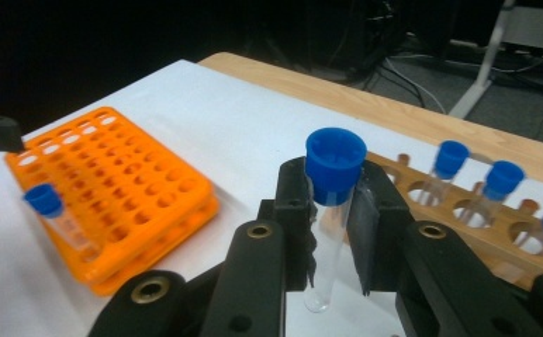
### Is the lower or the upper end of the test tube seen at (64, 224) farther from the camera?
The lower end.

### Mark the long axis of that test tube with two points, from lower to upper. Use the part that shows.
(94, 258) and (32, 188)

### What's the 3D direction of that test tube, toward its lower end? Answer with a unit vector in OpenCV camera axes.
x=0.06, y=0.73, z=0.68

